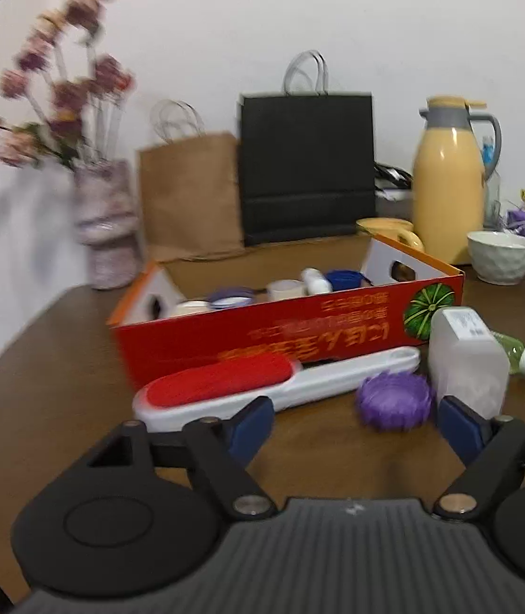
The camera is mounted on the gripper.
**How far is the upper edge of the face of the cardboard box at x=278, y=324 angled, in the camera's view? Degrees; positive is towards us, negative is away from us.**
25

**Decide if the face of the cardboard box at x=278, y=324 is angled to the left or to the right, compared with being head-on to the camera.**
right

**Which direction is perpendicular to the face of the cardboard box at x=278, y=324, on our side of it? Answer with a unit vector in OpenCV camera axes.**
x=0.12, y=0.38, z=-0.92

